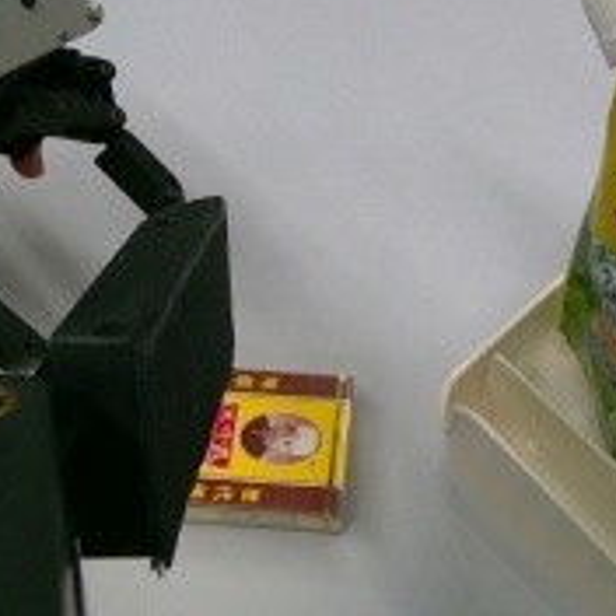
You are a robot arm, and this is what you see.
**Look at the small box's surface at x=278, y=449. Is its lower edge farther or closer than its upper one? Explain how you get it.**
Normal (right, down, forward): [-0.07, -0.51, -0.86]
Result: Closer.

